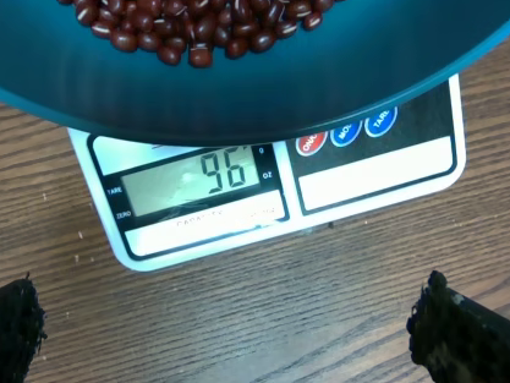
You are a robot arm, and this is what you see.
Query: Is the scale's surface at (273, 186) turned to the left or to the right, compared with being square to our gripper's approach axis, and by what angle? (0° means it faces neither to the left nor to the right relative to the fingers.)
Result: 5° right
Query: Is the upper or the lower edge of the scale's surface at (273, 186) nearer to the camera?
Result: upper
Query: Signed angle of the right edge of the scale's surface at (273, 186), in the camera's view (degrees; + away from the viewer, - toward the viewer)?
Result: 10
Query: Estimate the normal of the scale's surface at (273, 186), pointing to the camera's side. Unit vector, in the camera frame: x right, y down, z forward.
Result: x=0.13, y=0.30, z=-0.95
